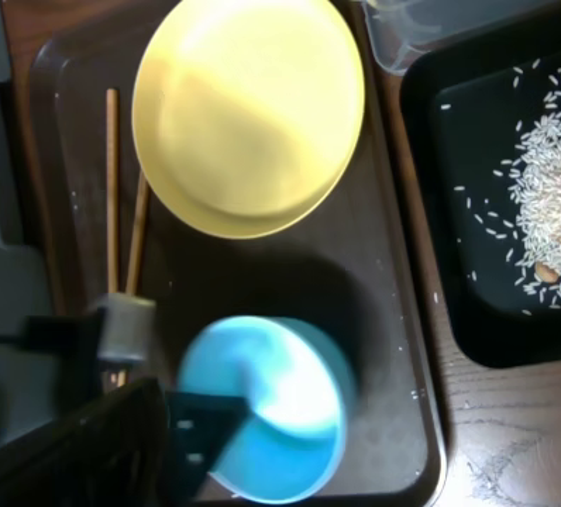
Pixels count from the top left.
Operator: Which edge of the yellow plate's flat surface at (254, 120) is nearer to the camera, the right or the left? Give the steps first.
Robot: Normal (right, down, forward): (-0.48, 0.05, -0.88)
Result: Right.
